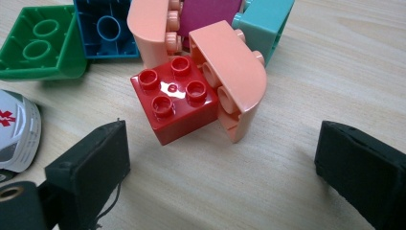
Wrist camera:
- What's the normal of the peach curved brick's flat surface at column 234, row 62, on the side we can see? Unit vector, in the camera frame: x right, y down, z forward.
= (-0.02, -0.47, -0.88)
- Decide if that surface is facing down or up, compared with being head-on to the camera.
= Up
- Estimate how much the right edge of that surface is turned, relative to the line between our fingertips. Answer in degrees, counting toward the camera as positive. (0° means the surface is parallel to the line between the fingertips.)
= 2
